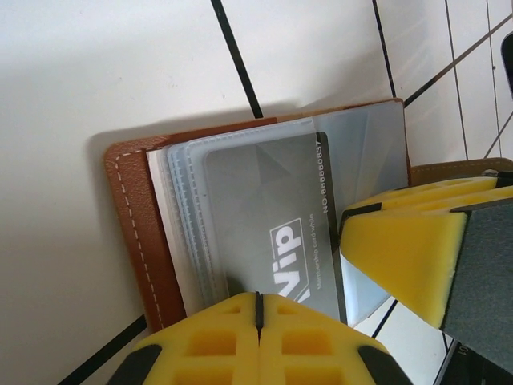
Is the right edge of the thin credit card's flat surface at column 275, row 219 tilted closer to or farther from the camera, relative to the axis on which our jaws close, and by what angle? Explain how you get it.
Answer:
Normal (right, down, forward): (0.64, 0.02, -0.77)
Line between the fingertips: (1.00, 0.00, 0.00)
Result: 40 degrees farther
